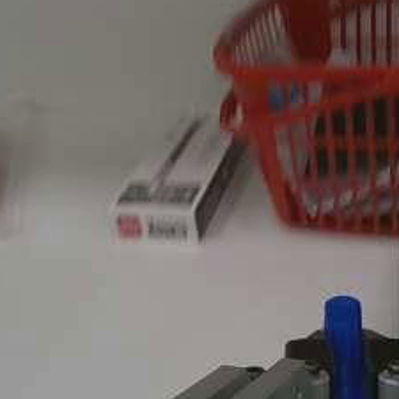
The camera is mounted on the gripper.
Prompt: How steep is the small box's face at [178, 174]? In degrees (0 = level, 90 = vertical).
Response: 0 degrees

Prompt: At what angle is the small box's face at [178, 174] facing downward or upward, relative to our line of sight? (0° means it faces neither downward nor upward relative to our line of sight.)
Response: up by 61 degrees

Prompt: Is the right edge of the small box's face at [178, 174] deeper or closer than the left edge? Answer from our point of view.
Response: closer

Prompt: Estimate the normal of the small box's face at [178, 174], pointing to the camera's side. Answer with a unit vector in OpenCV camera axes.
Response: (-0.15, -0.85, -0.51)

